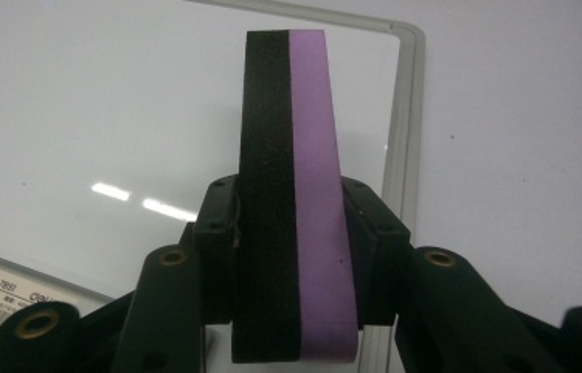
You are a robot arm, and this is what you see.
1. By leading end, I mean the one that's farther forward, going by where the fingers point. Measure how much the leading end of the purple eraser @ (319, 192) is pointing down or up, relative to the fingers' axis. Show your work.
Ends: upper (306, 29); lower (332, 360)
Axis, lower to upper (right, down, forward): (-0.03, -0.87, 0.50)
Fingers: (-0.11, -0.29, 0.95)
Result: up by 43 deg
